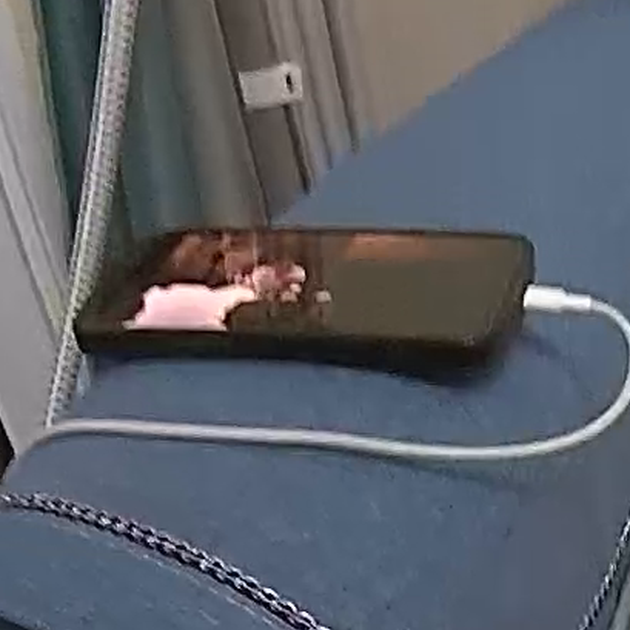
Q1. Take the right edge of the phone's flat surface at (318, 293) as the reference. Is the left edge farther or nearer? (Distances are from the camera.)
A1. farther

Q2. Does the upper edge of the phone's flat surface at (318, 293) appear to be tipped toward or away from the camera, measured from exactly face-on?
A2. away

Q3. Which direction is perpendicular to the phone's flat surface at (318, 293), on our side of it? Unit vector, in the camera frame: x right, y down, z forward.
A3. (-0.16, -0.84, -0.51)

